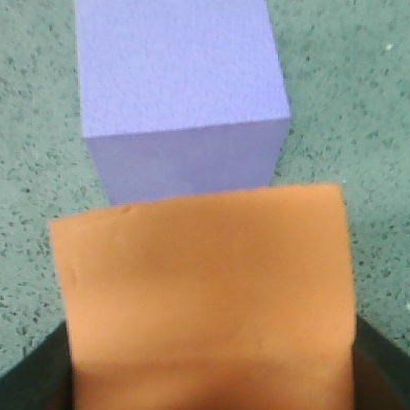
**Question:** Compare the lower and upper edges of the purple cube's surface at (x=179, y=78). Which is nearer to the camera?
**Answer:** Lower.

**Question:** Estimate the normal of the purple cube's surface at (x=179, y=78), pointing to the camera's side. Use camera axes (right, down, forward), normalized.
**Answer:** x=0.00, y=-0.41, z=-0.91

